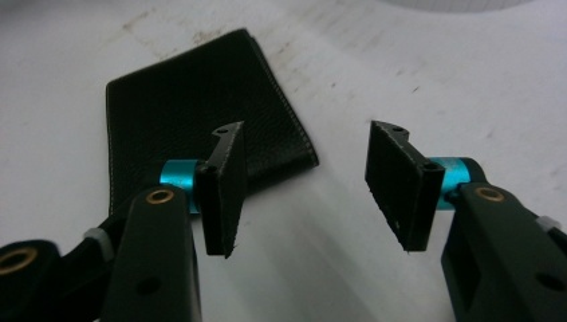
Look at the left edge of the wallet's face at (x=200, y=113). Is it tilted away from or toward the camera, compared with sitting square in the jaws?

Away

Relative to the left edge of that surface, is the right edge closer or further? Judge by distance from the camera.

Closer

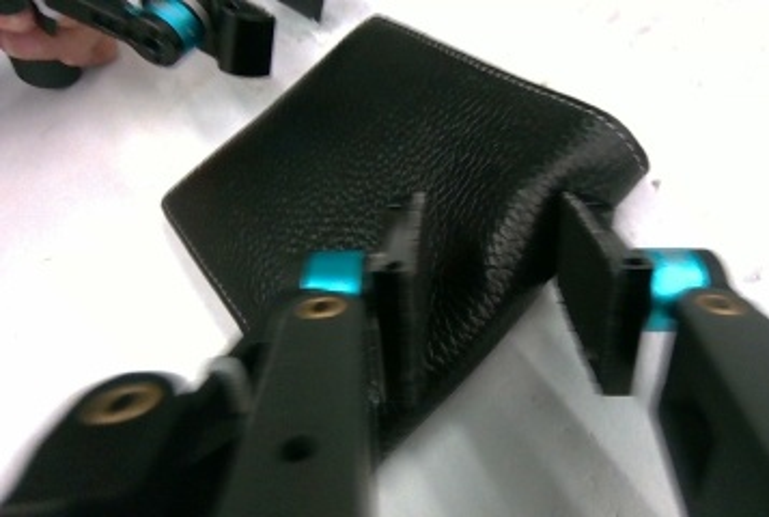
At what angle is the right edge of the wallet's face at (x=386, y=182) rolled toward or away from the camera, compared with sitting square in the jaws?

Toward by 17 deg

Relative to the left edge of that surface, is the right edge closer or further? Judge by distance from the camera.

Closer

